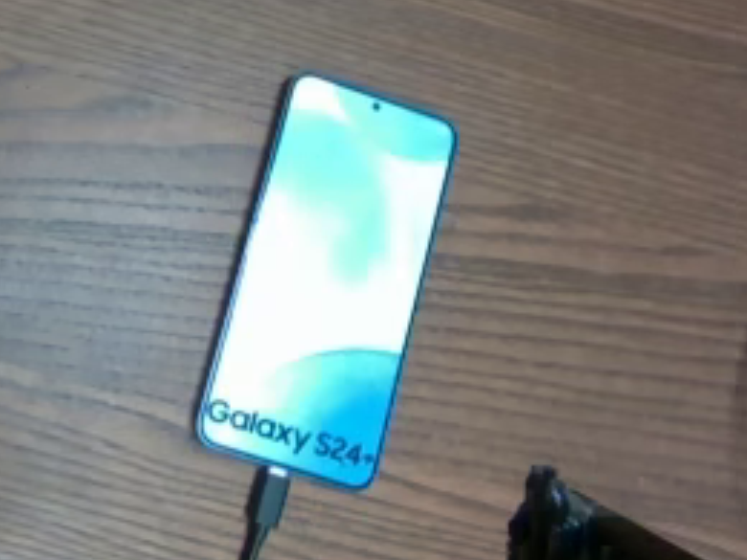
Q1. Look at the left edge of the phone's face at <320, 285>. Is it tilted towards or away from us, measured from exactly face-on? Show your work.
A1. Normal (right, down, forward): x=0.45, y=-0.06, z=-0.89
Result: towards us

